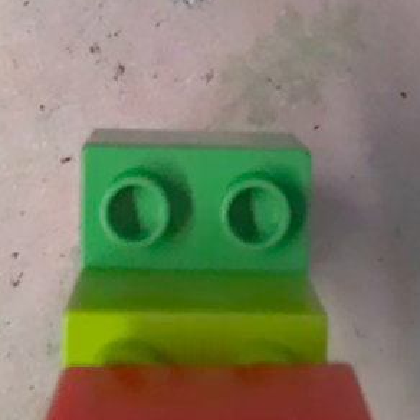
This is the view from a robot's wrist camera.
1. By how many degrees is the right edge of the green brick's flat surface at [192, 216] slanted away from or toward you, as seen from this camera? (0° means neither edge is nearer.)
1° toward
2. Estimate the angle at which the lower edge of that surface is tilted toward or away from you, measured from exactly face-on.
8° away
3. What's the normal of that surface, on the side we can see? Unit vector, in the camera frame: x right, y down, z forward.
[-0.01, 0.13, -0.99]
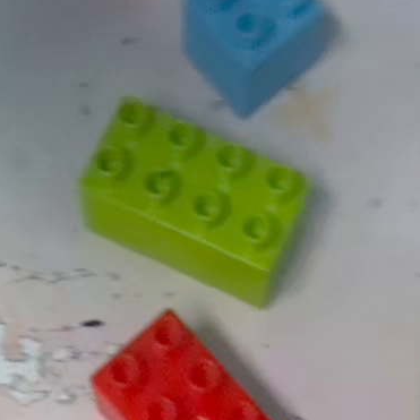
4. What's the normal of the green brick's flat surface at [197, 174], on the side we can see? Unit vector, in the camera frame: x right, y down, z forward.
[0.00, -0.58, -0.81]
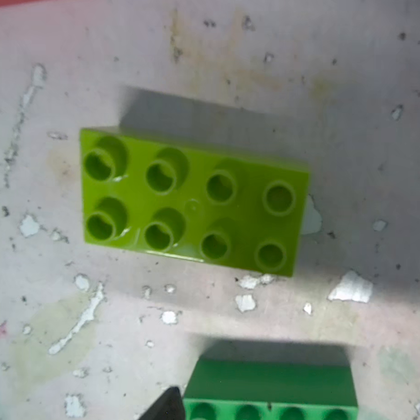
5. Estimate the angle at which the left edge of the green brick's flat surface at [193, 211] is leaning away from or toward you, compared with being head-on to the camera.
18° away
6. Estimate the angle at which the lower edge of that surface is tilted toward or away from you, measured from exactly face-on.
18° away
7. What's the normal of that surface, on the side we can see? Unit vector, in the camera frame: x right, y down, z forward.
[-0.24, 0.29, -0.93]
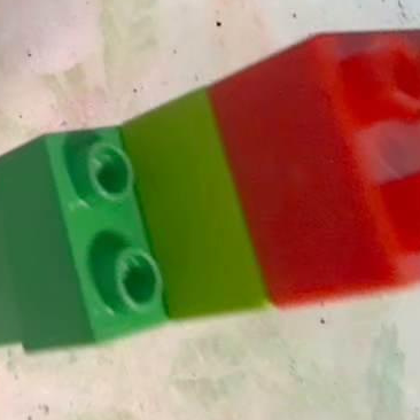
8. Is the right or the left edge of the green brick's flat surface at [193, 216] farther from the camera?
left
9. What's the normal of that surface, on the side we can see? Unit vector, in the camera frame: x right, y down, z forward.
[-0.62, 0.13, -0.77]
